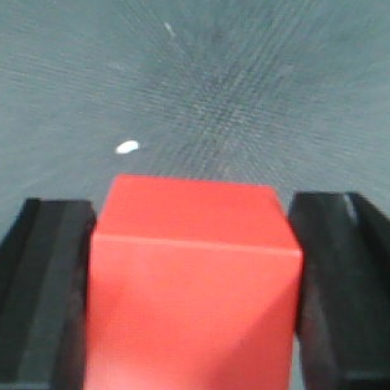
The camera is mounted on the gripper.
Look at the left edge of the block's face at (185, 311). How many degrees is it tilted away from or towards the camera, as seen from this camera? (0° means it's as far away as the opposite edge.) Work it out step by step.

Normal (right, down, forward): [-0.02, 0.35, -0.94]
Result: Away by 3°

